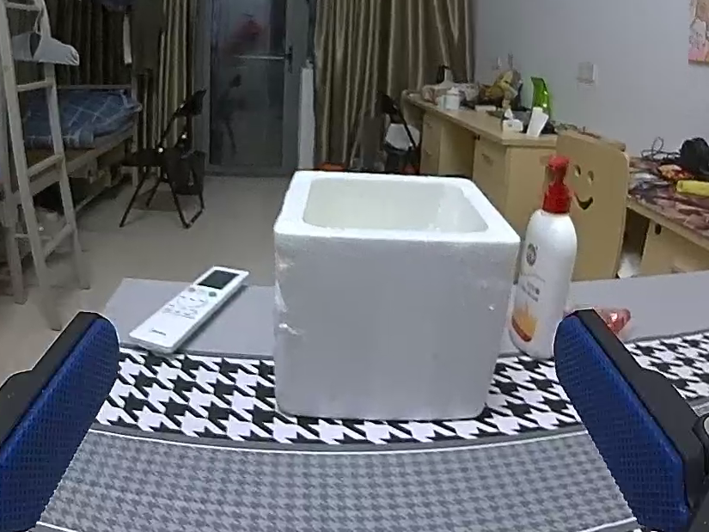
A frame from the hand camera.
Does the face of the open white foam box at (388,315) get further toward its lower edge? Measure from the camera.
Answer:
Yes
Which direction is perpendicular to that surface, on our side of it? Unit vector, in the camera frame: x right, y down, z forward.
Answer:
[0.02, 0.40, -0.92]
